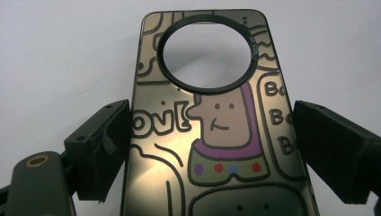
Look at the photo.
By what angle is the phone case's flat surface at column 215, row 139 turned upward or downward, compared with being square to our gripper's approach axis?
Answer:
42 deg up
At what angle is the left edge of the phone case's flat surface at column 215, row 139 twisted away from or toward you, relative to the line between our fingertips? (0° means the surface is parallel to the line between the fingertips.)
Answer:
1 deg away
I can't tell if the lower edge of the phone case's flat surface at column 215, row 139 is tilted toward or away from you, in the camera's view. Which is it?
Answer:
toward
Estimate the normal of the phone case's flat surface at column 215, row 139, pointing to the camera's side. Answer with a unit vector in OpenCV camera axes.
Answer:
x=-0.02, y=-0.41, z=-0.91
